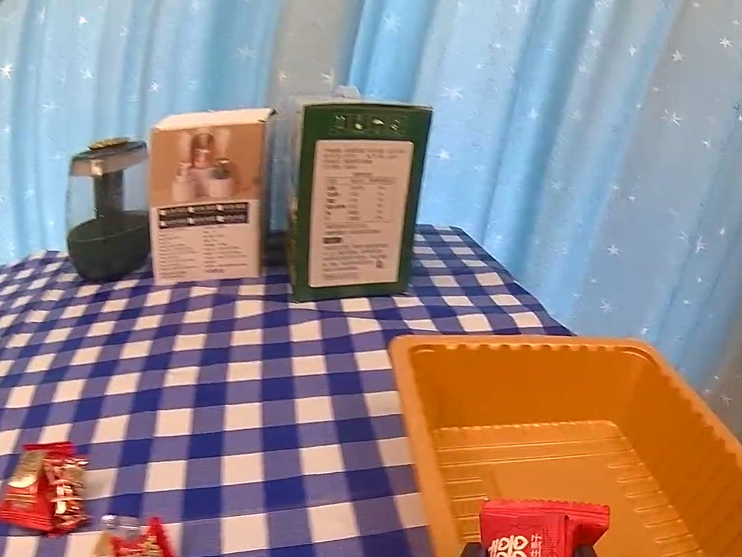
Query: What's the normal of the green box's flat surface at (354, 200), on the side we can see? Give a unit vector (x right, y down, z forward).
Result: [0.21, 0.38, -0.90]
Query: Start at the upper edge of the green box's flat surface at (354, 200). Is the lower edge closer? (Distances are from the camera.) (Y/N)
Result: N
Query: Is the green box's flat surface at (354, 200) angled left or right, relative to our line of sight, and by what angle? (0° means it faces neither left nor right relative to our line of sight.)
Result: 10° right
